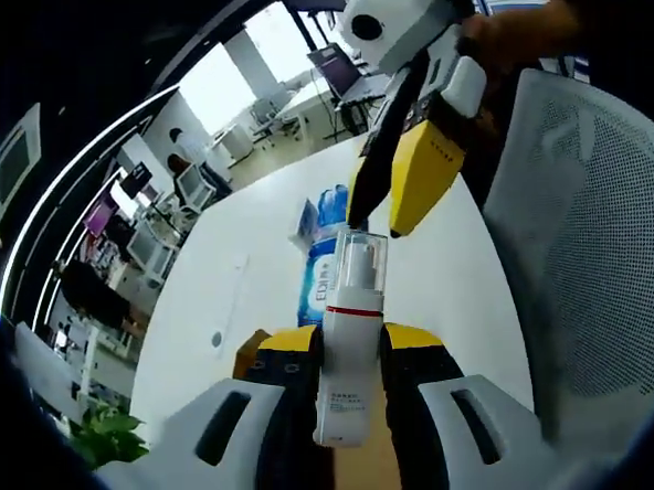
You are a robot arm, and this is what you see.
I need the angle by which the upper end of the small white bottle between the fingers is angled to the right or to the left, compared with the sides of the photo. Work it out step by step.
Ends: upper column 363, row 231; lower column 339, row 447
Result: Right by 6°

